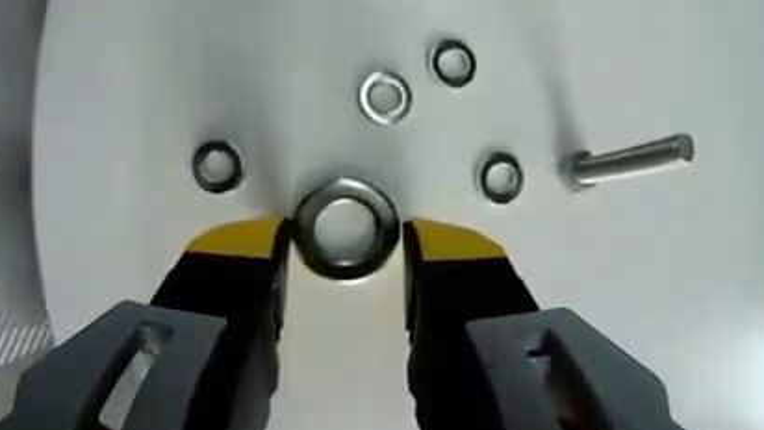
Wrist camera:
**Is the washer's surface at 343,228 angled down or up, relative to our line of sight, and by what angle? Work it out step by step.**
Normal (right, down, forward): [0.13, 0.06, -0.99]
Result: Down by 5 degrees

